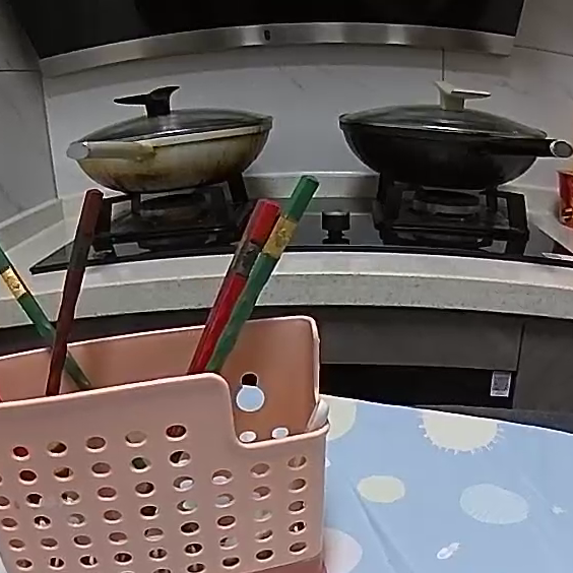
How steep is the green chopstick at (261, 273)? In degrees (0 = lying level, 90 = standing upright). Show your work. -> Ends: lower (212, 371); upper (312, 177)
Axis, upper to lower (right, down, forward): x=-0.45, y=0.88, z=0.18
Up: x=-0.03, y=-0.96, z=-0.29
Result: 62 degrees.
